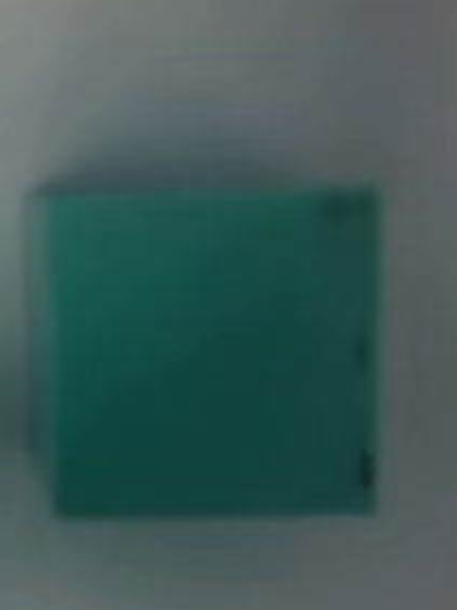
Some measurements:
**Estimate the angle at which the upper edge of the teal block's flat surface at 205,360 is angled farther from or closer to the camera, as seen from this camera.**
3 degrees closer

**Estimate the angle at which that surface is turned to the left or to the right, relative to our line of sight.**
10 degrees right

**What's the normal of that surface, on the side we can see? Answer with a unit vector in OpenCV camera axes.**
[0.19, 0.00, -0.98]

